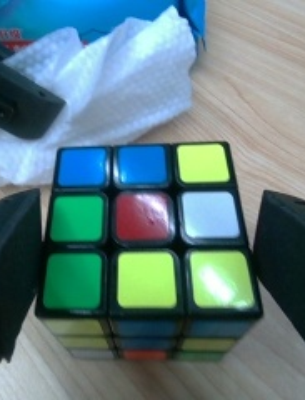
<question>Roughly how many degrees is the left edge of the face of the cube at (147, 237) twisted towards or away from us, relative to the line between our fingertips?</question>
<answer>away by 5°</answer>
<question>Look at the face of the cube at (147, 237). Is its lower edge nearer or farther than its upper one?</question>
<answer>nearer</answer>
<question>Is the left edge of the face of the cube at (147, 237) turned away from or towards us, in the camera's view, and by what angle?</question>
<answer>0°</answer>
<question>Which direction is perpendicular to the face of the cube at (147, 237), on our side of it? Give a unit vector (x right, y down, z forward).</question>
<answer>[0.01, -0.53, -0.85]</answer>
